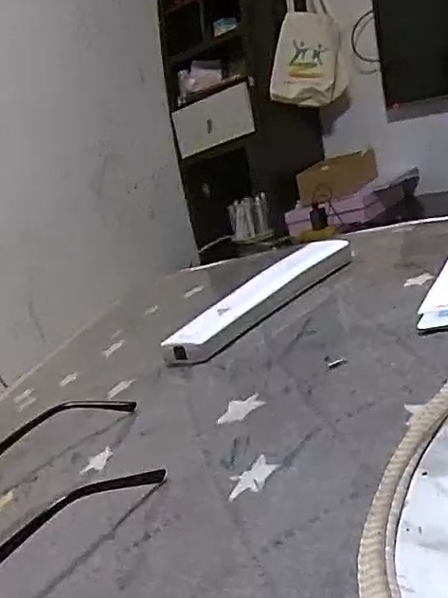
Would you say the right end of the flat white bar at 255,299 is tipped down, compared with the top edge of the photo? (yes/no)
no
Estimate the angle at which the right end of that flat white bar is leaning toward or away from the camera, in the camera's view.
away from the camera by 38°
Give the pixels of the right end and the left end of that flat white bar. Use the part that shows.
349,242 and 167,363
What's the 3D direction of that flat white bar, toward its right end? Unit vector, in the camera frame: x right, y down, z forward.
x=0.72, y=-0.41, z=0.57
